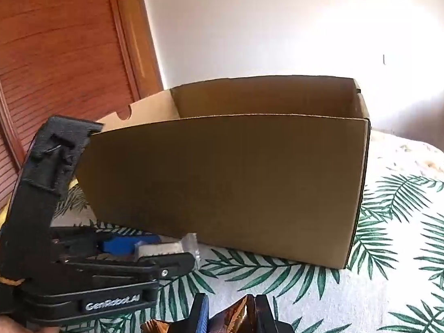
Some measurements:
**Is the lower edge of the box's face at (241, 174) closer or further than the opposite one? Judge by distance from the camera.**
Further

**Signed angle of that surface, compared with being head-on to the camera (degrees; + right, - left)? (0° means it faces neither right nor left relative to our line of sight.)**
-24

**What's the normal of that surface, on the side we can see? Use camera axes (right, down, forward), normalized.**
(-0.41, 0.49, -0.77)

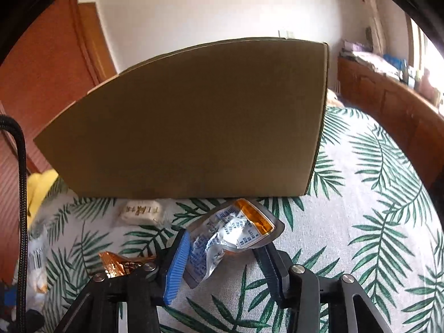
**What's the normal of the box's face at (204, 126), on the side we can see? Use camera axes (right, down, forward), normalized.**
(-0.10, 0.71, -0.70)

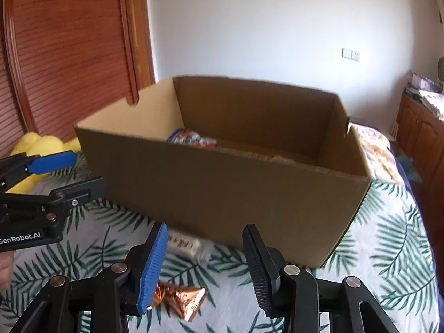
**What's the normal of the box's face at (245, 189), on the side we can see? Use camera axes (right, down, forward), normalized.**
(-0.35, 0.57, -0.74)

